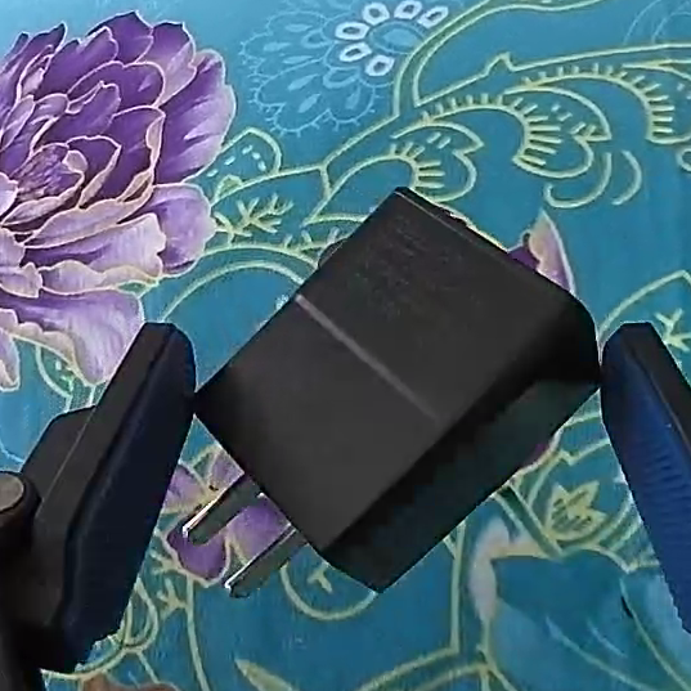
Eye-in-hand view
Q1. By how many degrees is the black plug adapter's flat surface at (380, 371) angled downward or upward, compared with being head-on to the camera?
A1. up by 23 deg

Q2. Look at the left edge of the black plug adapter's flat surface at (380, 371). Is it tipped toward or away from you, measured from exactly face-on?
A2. away

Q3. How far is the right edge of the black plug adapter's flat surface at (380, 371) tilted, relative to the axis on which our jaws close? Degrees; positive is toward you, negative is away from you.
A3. 18

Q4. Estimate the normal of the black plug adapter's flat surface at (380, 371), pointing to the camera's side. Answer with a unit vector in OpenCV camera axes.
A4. (-0.36, -0.40, -0.85)

